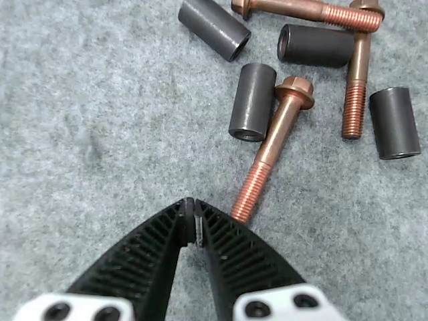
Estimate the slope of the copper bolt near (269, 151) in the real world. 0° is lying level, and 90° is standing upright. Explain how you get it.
Ends: lower (237, 220); upper (302, 78)
Axis, upper to lower (right, down, forward): [-0.42, 0.91, -0.05]
Up: [0.10, -0.18, -0.98]
Result: 9°.
